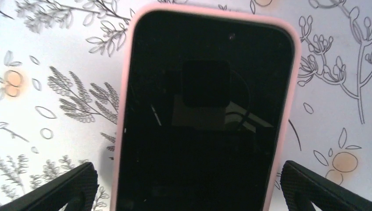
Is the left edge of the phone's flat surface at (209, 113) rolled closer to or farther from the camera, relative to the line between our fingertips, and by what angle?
2° closer to the camera
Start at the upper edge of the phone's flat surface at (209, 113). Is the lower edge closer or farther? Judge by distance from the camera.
farther
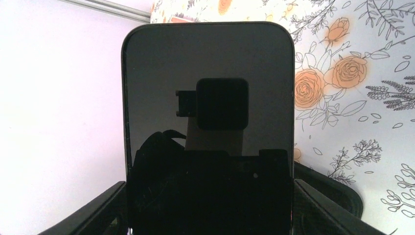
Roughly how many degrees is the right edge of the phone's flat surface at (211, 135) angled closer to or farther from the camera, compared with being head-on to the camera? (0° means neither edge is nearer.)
0°
